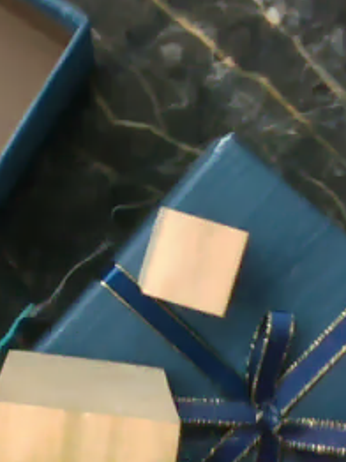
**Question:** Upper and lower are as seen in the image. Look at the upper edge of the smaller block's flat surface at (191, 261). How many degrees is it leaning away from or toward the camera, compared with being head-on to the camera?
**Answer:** 0°

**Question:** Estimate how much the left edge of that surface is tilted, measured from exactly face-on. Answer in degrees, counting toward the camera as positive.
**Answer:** 6

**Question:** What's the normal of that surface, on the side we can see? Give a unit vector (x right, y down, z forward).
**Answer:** [0.08, -0.04, -1.00]

